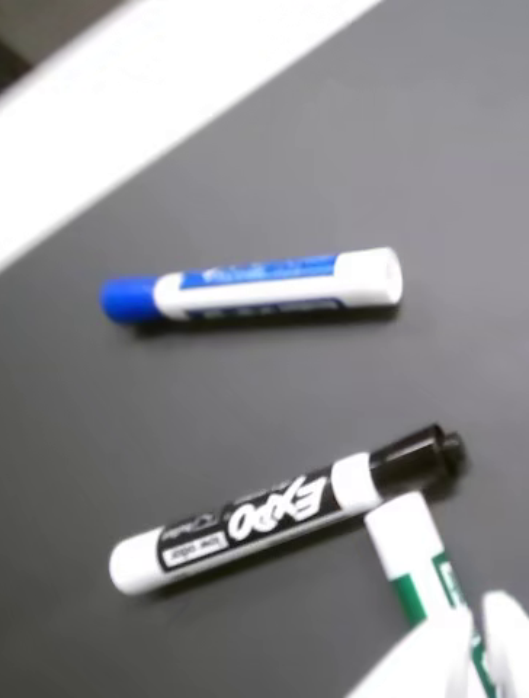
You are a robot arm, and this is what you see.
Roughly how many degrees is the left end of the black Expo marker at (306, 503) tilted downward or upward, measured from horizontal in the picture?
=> 21° downward
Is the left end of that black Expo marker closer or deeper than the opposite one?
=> Deeper
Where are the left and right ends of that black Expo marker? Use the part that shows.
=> (110, 577) and (463, 443)
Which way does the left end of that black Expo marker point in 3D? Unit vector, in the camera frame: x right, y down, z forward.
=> (-0.81, 0.38, 0.44)
